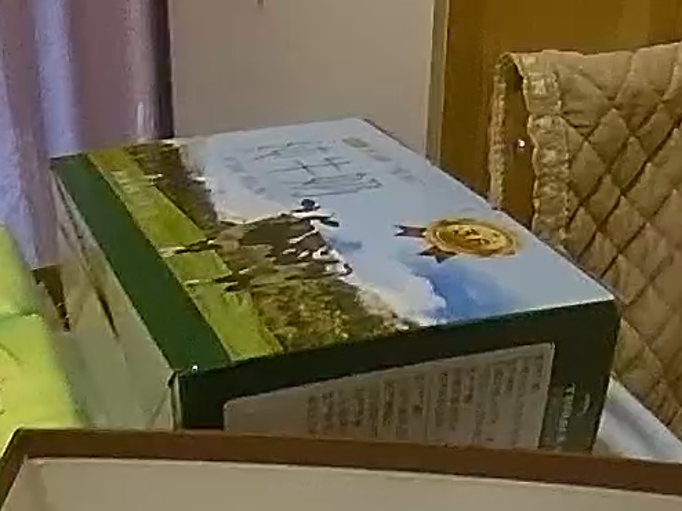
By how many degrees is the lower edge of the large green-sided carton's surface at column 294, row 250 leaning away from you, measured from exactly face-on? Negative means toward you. -65
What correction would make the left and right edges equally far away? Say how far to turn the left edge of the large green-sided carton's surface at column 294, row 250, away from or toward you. 0 deg.
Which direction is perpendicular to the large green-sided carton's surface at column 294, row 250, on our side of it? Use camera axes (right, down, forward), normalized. (0.02, -0.90, -0.43)
